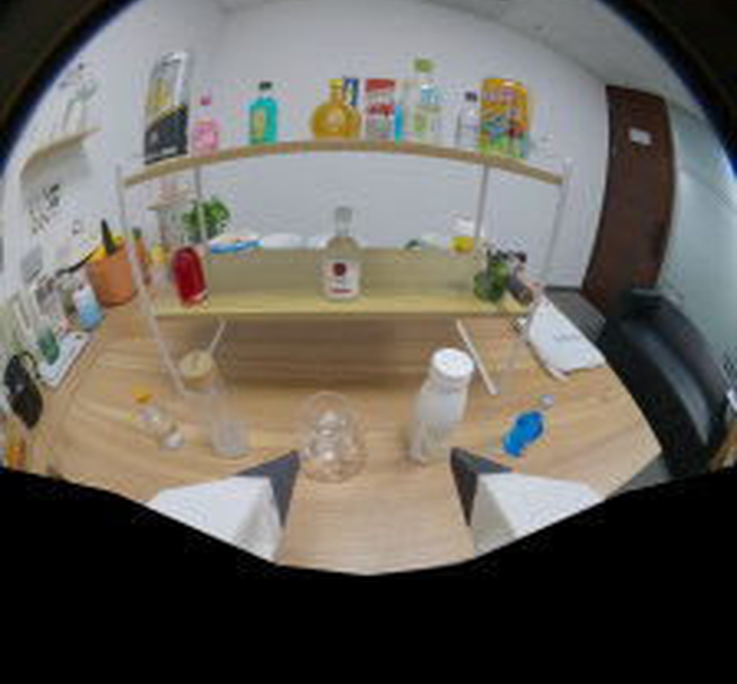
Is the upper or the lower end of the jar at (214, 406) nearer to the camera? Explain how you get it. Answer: Ends: upper (191, 354); lower (240, 456)
Axis, lower to upper (right, down, forward): [0.01, -0.82, -0.58]
Result: upper
